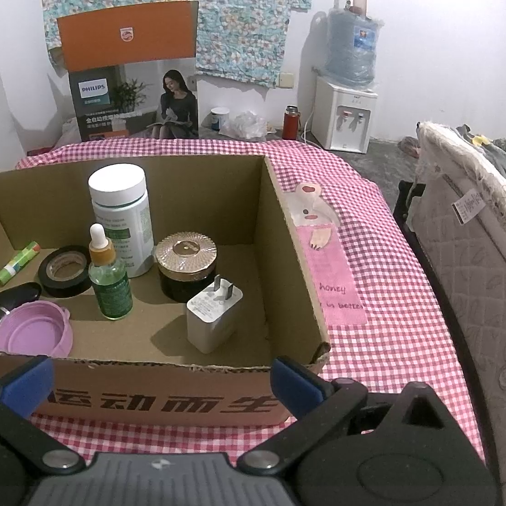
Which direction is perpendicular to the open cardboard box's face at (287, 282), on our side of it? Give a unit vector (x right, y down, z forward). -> (-0.99, -0.01, -0.17)
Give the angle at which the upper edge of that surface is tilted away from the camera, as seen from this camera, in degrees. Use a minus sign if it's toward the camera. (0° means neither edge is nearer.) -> 1
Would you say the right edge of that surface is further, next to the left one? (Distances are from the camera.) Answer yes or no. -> No.
